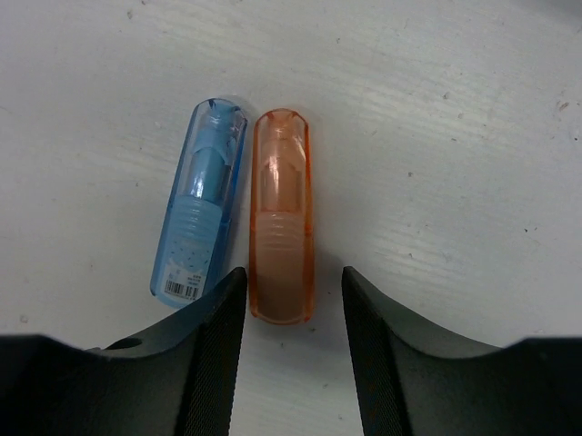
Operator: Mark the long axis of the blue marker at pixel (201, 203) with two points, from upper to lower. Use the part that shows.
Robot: (224, 99) and (179, 307)
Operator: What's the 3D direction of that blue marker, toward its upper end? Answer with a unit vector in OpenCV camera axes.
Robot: x=0.24, y=-0.96, z=-0.12
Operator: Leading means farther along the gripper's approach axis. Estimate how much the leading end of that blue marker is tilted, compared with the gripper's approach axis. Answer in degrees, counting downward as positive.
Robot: -47
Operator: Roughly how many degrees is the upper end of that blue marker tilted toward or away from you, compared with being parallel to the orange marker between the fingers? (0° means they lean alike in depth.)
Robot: Toward by 4°.
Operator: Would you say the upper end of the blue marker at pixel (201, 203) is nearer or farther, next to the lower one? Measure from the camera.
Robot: Nearer.
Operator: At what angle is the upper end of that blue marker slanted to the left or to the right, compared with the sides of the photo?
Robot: Right by 12°.
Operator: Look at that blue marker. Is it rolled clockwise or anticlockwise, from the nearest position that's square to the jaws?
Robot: Clockwise.
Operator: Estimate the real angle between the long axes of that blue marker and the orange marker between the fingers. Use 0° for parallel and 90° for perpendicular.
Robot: 14°.
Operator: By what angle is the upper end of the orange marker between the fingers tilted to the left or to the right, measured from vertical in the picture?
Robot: Left by 1°.
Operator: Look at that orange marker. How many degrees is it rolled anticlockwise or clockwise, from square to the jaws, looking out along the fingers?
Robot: 0°.
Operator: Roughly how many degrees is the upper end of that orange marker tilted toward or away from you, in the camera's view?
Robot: Toward by 7°.
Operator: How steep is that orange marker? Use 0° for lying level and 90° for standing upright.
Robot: 9°.
